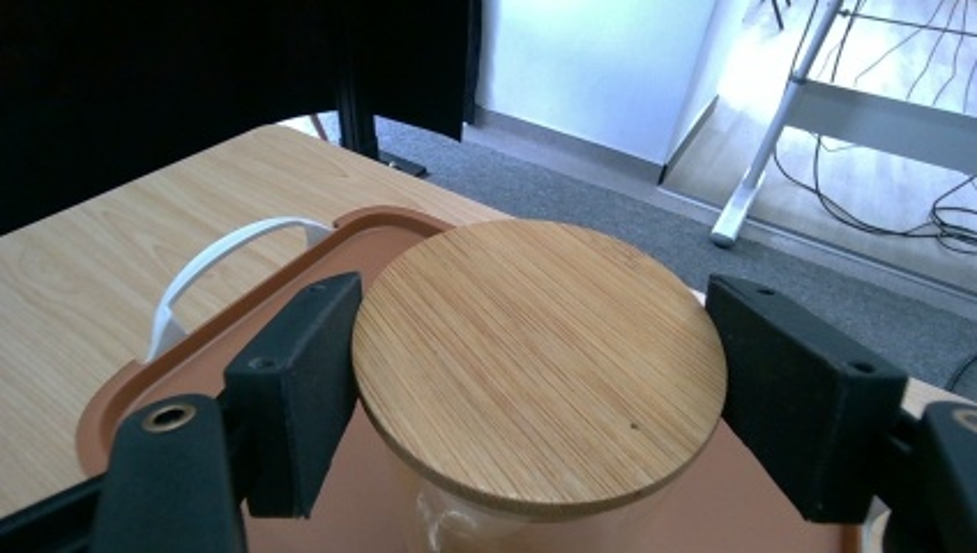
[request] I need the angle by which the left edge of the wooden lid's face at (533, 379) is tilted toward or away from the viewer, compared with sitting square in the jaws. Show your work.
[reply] Normal (right, down, forward): [0.01, -0.75, -0.66]
Line between the fingertips: [1.00, 0.01, 0.01]
Result: 0°
